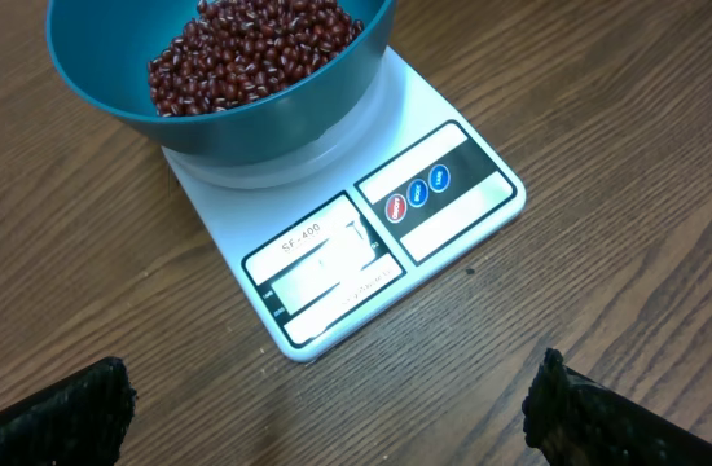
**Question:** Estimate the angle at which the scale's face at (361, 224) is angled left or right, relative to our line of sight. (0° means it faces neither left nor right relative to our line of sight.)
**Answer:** Left by 2°.

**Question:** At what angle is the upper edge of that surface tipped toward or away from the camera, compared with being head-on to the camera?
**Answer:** Away by 18°.

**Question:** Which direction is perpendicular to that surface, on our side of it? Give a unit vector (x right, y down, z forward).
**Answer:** (-0.05, -0.30, -0.95)

